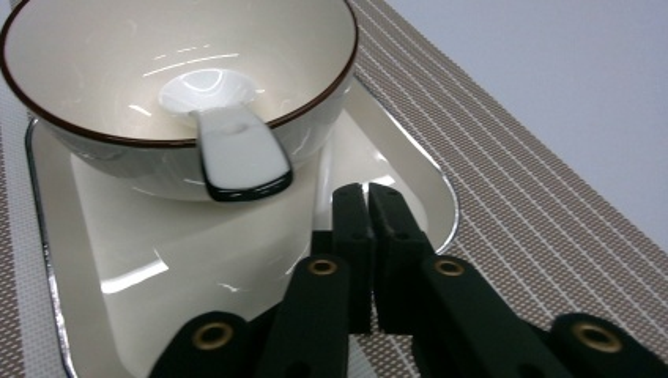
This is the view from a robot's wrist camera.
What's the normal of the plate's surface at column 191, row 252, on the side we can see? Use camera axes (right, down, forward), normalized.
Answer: x=0.09, y=-0.55, z=-0.83
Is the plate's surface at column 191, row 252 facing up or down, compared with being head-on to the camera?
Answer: up
